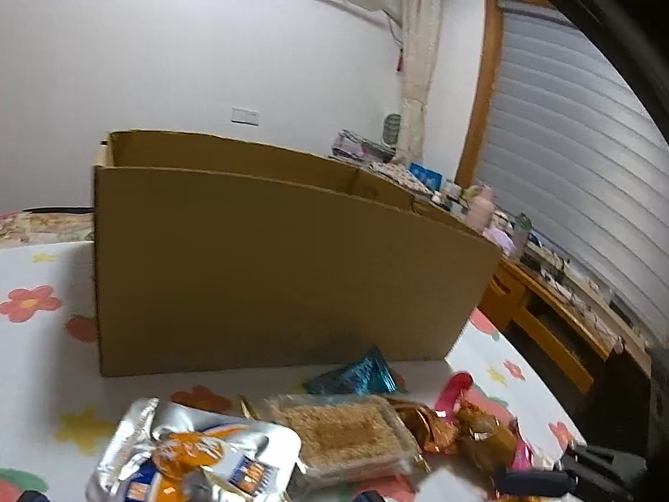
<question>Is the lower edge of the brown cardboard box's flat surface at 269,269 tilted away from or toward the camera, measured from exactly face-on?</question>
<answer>Away</answer>
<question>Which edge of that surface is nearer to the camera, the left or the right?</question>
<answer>The left edge</answer>
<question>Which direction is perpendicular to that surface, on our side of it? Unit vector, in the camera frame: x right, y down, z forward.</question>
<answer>[0.48, 0.46, -0.75]</answer>
